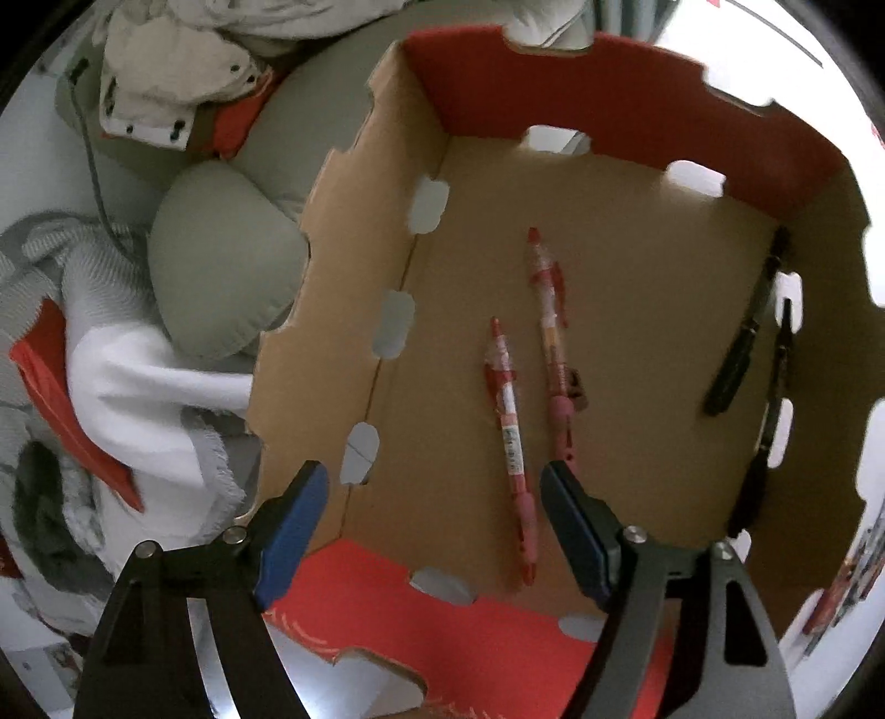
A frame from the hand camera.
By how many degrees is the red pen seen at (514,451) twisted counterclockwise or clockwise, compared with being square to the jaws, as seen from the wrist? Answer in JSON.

{"direction": "CCW", "degrees": 11}

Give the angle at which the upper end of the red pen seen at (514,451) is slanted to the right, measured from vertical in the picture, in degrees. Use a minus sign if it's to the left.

-10

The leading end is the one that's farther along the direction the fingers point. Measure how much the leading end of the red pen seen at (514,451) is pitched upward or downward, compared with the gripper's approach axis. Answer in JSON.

{"direction": "up", "degrees": 67}

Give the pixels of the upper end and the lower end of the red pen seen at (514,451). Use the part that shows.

(488,318) and (533,584)

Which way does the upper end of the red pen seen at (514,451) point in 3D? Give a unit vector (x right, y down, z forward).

[-0.18, -0.97, 0.17]

